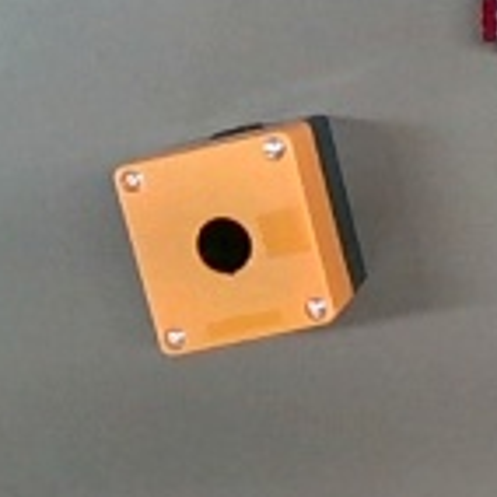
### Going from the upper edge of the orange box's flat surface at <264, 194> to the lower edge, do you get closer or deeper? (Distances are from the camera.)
Deeper

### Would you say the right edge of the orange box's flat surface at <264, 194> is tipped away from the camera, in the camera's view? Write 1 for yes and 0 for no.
0

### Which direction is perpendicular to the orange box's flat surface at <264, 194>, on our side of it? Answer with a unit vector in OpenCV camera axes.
(-0.32, 0.20, -0.93)

